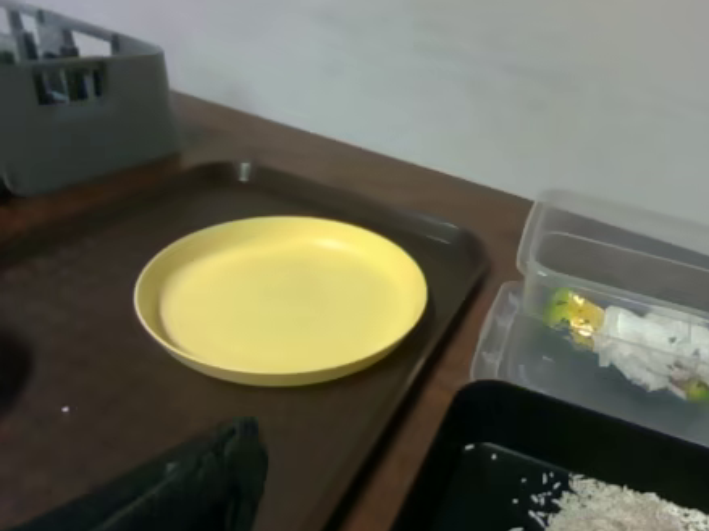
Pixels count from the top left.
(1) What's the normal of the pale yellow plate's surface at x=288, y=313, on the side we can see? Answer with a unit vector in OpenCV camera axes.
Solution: x=0.05, y=-0.83, z=-0.55
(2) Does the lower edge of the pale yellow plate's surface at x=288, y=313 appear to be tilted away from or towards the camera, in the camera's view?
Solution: towards
